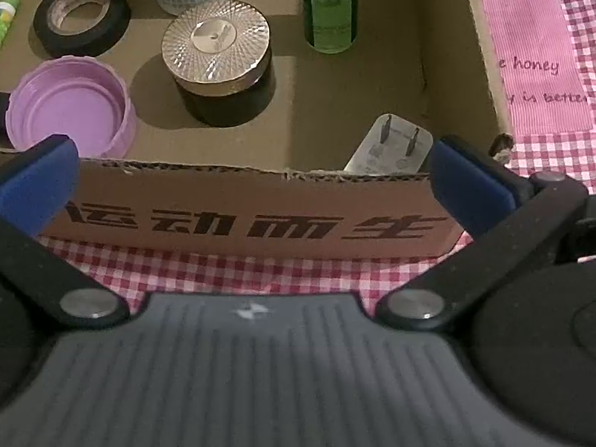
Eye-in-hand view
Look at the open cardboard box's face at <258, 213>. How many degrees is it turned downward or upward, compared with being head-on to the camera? Down by 71 degrees.
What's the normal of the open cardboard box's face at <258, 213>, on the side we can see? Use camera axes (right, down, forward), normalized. (-0.05, 0.95, -0.31)
